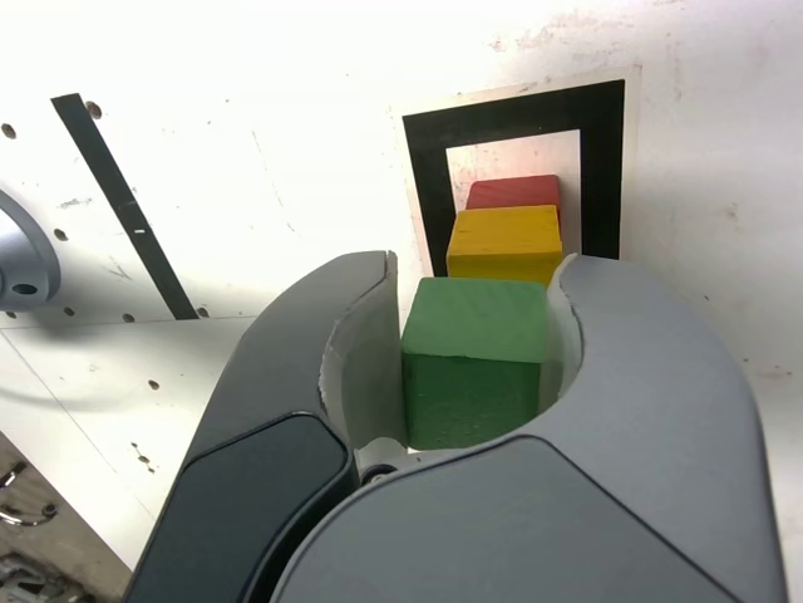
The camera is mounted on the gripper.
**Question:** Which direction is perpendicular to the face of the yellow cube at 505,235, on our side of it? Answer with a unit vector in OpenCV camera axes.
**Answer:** x=-0.15, y=-0.82, z=-0.56

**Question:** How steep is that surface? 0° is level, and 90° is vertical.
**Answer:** 89 deg

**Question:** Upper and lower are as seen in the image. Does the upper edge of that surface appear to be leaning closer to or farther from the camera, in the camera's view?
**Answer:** farther from the camera

